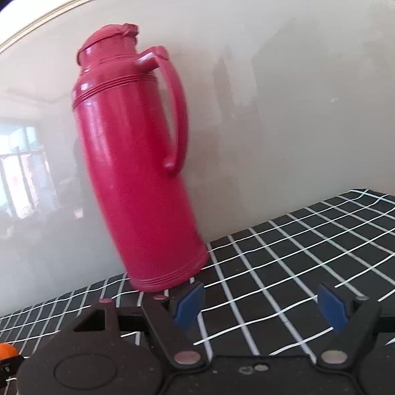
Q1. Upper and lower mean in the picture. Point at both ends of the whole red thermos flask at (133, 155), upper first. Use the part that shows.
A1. (119, 22) and (171, 287)

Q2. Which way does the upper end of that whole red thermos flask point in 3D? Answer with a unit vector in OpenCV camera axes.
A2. [-0.22, -0.96, -0.18]

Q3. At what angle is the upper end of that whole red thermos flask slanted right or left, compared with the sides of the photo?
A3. Left by 11°

